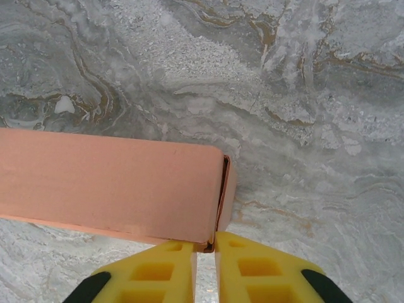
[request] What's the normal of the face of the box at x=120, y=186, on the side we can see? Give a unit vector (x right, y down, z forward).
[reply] (-0.20, -0.35, -0.92)
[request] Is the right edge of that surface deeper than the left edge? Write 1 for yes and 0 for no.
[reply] 0
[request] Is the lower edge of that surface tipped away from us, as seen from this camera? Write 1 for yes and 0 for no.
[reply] 0
